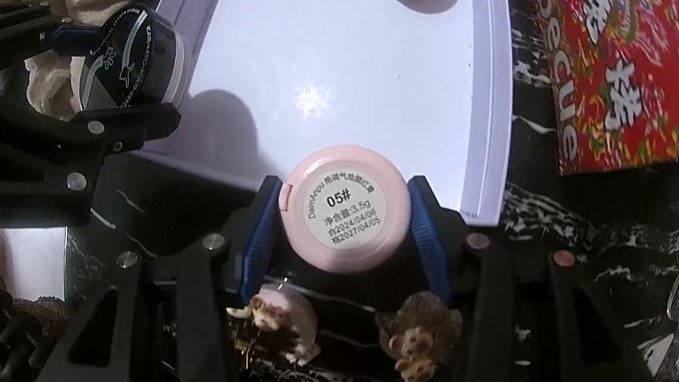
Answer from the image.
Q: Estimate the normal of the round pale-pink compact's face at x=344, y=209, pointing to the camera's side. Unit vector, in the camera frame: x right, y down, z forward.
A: (-0.01, 0.01, -1.00)
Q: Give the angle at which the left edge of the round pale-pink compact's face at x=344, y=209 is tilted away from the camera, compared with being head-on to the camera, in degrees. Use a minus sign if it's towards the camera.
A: 0
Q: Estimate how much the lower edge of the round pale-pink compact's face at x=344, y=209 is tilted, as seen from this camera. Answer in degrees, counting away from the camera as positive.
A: 4
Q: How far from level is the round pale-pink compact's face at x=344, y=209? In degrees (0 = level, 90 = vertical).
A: 6°
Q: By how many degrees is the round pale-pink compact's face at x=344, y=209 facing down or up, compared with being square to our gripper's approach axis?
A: up by 31°
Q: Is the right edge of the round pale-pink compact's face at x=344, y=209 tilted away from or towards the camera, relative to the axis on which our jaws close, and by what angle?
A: 0°
